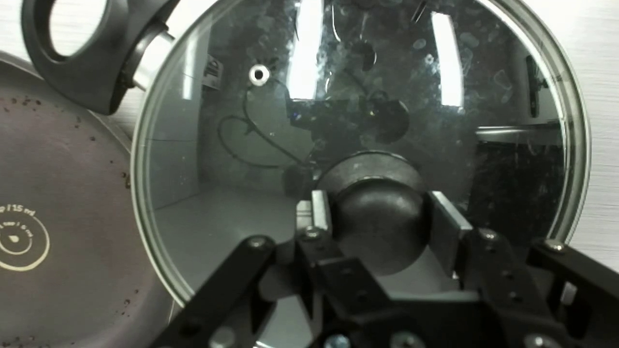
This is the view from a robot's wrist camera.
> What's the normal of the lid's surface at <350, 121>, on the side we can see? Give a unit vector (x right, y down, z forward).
[0.01, 0.26, -0.97]
